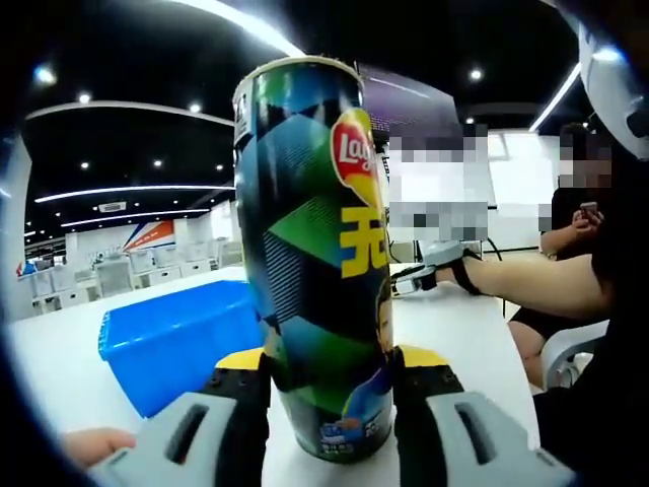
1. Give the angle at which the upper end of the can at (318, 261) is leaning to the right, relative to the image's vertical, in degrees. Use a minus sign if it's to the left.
-8
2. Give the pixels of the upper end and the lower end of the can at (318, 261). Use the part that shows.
(294, 57) and (353, 461)
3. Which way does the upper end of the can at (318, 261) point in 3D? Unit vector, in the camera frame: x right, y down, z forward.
[-0.14, -0.99, -0.05]
